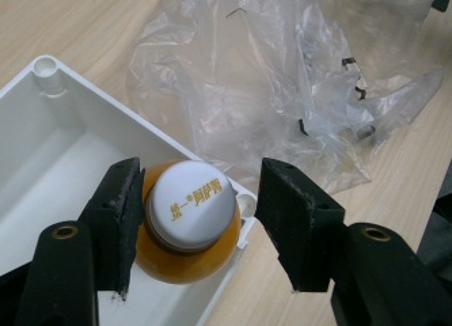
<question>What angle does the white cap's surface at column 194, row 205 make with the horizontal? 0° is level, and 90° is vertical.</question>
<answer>7°</answer>
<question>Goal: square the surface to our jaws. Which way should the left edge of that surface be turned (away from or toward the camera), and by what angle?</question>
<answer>turn it 9° away from the camera</answer>
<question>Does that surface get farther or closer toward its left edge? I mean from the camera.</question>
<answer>closer</answer>
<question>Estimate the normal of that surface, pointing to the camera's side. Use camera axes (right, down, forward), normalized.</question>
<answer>[0.32, -0.21, -0.92]</answer>
